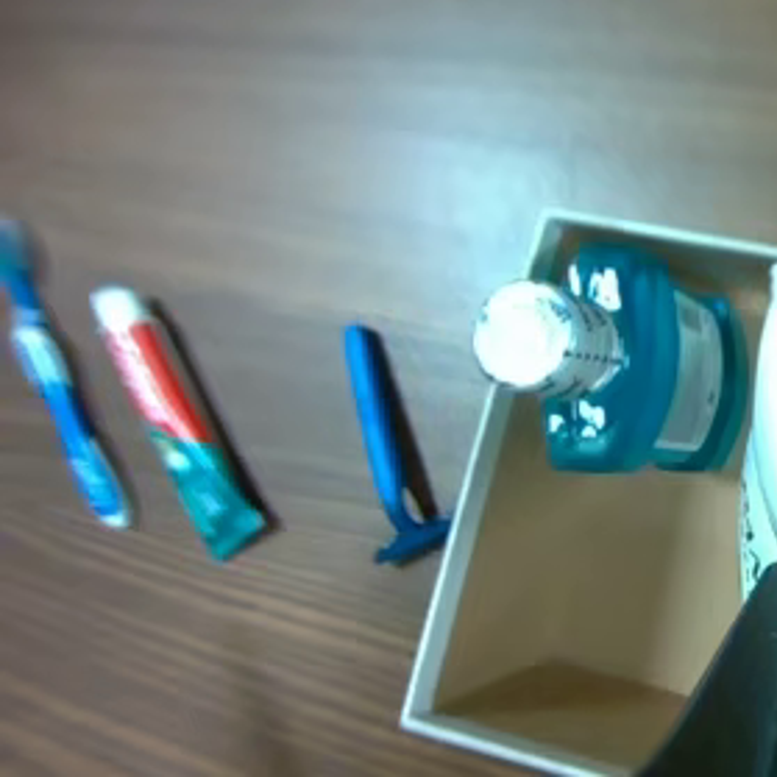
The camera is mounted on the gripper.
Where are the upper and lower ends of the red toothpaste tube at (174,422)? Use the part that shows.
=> (106,286) and (239,552)
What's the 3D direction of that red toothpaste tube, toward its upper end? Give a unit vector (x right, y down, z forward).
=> [-0.43, -0.85, 0.31]
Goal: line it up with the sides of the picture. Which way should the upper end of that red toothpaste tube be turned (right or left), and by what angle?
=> turn it right by 27 degrees
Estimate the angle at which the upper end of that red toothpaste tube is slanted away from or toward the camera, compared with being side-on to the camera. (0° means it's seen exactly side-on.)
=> away from the camera by 21 degrees
